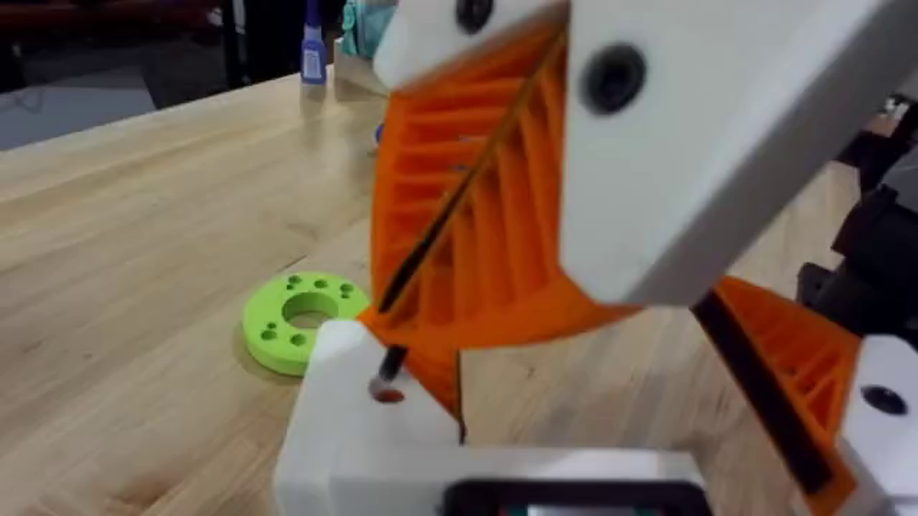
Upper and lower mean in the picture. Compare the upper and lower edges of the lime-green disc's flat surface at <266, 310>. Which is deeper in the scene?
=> The upper edge
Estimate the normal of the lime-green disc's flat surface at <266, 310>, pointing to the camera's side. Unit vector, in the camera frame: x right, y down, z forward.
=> [0.15, -0.79, -0.59]
